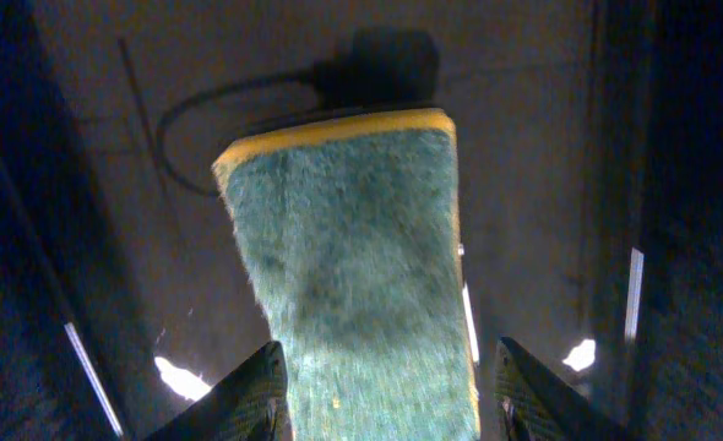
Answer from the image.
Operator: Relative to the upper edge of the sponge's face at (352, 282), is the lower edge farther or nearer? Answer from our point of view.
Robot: farther
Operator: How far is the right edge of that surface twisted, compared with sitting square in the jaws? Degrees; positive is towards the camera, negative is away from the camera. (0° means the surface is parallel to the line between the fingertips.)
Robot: -4
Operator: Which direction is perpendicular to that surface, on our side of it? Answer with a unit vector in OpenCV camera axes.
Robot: [-0.01, 0.31, -0.95]
